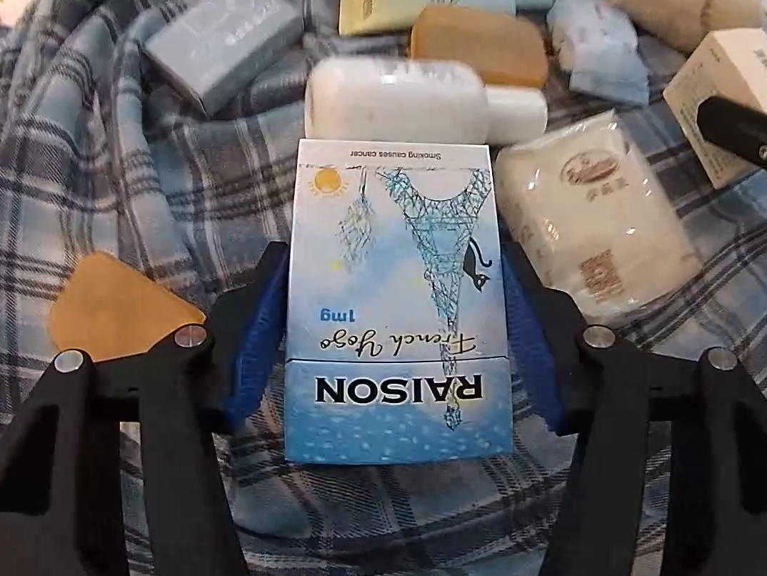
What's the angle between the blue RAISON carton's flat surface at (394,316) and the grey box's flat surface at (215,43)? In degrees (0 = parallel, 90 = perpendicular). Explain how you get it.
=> Normal (right, down, forward): x=0.04, y=-0.15, z=-0.99
Other normal: x=0.13, y=-0.16, z=-0.98
Result: 5 degrees
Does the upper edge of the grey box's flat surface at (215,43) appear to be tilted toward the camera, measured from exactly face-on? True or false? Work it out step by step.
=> Normal (right, down, forward): x=0.13, y=-0.16, z=-0.98
Result: false
